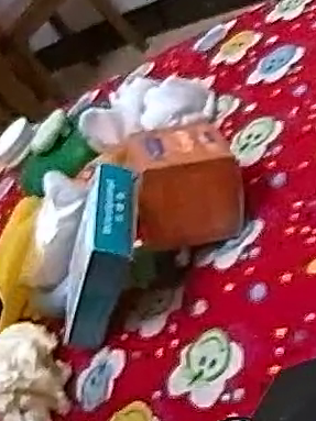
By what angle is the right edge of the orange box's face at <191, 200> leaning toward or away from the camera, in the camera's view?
away from the camera by 15°
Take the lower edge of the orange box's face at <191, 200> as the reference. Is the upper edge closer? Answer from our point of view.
yes
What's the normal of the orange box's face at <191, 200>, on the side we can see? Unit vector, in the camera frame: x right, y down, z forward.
x=0.19, y=0.41, z=-0.89
